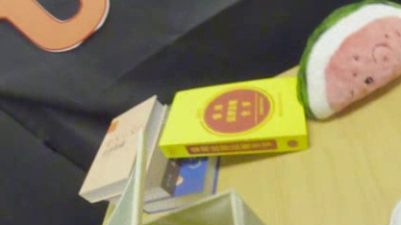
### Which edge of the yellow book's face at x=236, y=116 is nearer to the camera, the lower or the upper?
lower

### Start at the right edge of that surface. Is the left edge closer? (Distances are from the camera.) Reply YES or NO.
NO

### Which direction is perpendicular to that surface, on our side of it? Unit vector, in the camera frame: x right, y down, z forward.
x=-0.29, y=-0.71, z=-0.64

